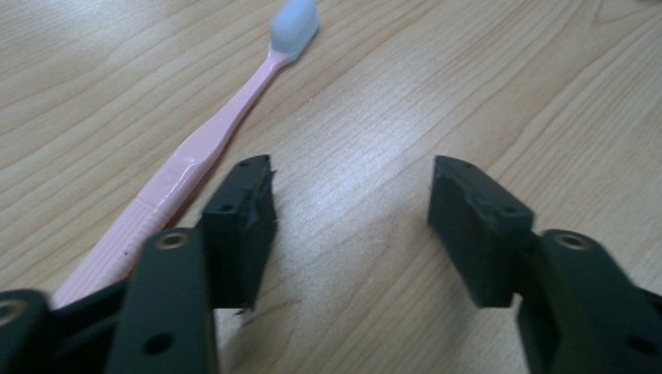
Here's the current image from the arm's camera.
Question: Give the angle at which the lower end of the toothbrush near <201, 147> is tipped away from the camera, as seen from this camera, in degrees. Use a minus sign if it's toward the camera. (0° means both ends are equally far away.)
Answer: -16

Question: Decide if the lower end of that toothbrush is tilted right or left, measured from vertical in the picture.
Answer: Left

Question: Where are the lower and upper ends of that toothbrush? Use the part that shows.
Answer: <67, 313> and <318, 4>

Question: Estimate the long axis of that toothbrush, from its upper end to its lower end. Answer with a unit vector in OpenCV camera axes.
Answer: (-0.50, 0.80, -0.32)

